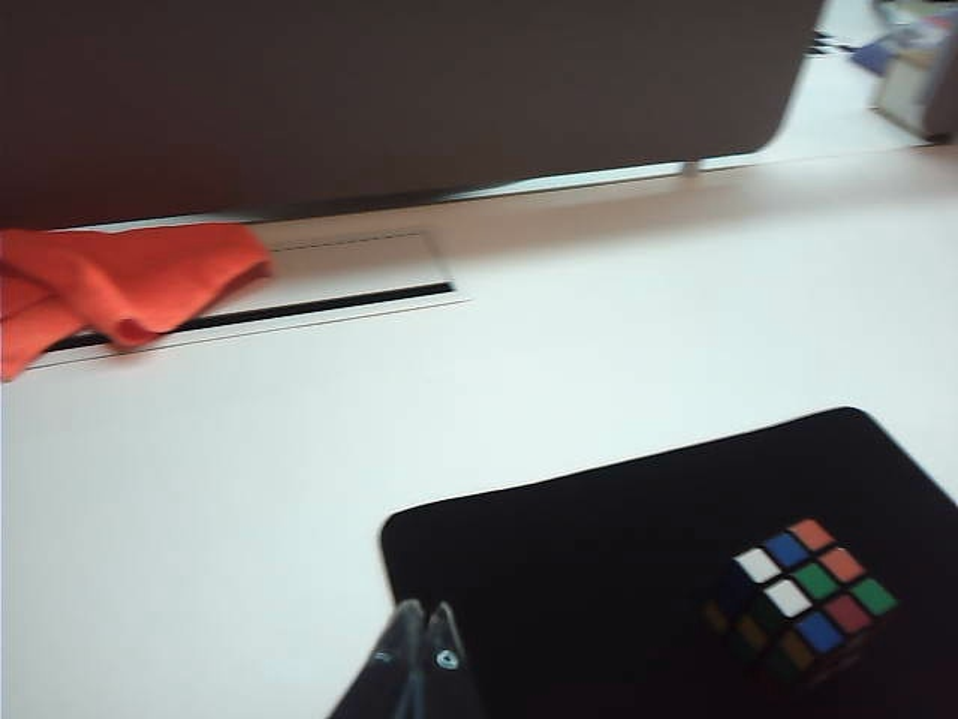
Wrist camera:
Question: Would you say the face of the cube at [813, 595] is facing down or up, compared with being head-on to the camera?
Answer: Up.

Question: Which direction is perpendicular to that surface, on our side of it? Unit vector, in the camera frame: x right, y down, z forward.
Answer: x=0.07, y=-0.72, z=-0.69

